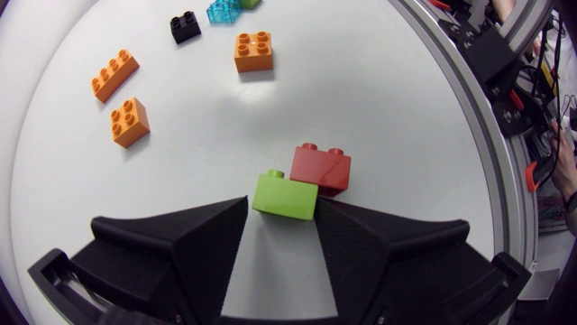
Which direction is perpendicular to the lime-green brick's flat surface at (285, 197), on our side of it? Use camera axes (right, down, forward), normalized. (0.01, -0.23, -0.97)
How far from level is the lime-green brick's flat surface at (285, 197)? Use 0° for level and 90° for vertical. 4°
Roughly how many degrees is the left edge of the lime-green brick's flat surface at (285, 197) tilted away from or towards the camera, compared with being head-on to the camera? 0°
